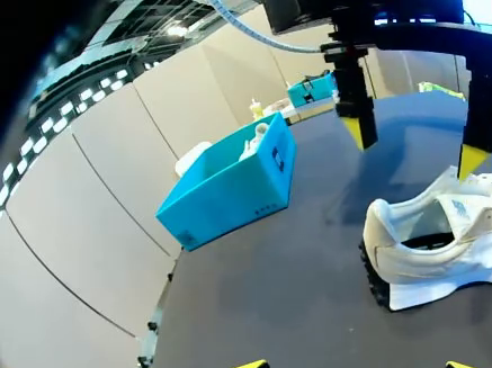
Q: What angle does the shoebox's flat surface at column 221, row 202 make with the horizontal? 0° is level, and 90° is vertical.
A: 89°
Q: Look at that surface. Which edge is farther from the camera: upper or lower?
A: lower
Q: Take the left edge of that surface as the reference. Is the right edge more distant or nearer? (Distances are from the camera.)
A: nearer
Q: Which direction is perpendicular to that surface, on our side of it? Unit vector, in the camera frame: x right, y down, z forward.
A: (-0.17, 0.51, -0.84)
